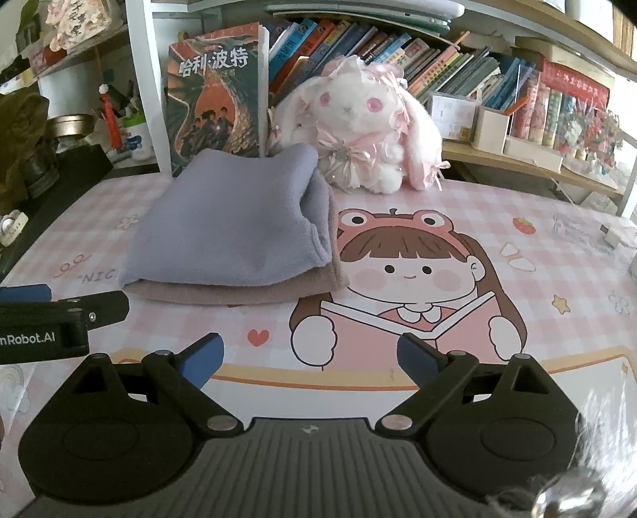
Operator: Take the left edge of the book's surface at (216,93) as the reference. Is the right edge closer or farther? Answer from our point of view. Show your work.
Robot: Normal (right, down, forward): (-0.30, 0.41, -0.86)
Result: closer
